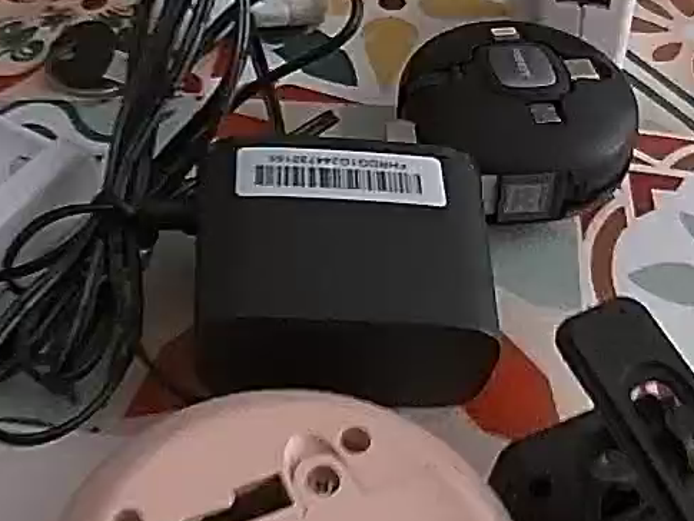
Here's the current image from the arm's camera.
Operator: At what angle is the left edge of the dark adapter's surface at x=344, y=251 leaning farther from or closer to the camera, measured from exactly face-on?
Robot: 7 degrees closer to the camera.
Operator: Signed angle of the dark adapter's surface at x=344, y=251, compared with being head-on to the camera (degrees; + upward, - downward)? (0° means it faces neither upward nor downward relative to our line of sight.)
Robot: 36
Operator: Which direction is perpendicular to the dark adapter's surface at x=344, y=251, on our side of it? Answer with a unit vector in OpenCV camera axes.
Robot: x=0.11, y=-0.57, z=-0.81
